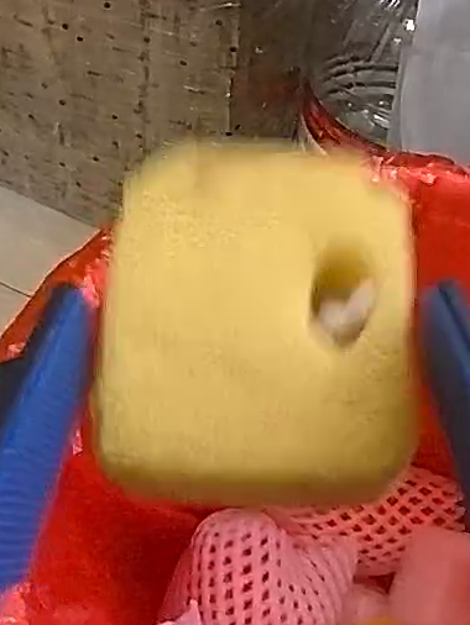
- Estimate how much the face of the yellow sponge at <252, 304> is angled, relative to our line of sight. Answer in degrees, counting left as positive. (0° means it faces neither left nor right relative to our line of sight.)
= -5
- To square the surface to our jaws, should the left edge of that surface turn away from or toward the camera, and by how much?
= Turn it away from the camera by 3 deg.
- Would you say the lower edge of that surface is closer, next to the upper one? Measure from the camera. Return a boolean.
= True
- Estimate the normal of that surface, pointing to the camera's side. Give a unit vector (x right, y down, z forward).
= (0.05, -0.46, -0.88)
